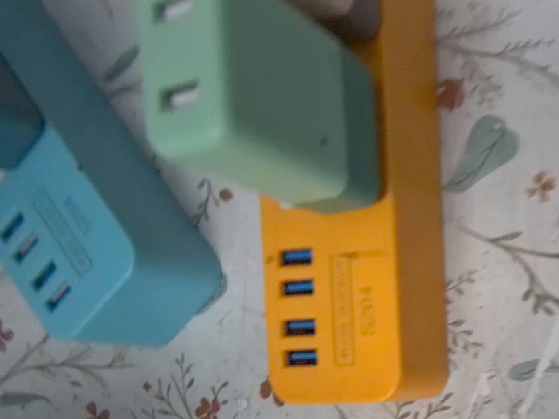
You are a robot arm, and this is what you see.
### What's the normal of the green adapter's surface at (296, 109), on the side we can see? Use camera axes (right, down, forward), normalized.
(0.63, -0.16, -0.76)

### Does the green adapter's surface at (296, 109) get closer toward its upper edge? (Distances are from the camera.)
no

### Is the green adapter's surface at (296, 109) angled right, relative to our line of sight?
yes

